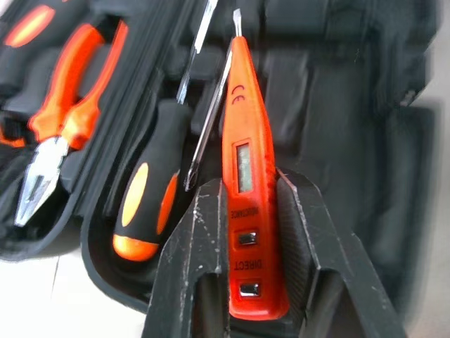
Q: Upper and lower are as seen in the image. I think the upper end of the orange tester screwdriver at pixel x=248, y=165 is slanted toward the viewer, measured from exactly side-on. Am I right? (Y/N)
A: N
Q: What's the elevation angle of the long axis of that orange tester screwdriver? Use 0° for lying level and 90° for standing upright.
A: 1°
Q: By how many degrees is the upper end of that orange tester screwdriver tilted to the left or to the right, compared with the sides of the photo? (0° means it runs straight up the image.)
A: 3° left
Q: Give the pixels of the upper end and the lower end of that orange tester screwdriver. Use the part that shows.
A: x=240, y=9 and x=257, y=319
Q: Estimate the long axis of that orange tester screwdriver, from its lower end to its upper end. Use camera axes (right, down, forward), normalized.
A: [-0.02, -0.92, 0.38]
